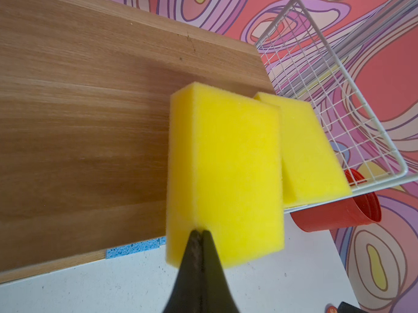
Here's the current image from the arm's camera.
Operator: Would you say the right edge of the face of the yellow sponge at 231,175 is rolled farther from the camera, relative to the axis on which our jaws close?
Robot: yes
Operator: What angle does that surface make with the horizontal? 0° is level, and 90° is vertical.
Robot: 21 degrees
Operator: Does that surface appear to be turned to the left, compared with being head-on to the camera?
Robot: no
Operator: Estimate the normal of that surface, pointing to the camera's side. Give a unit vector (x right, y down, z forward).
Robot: x=0.58, y=-0.03, z=-0.82
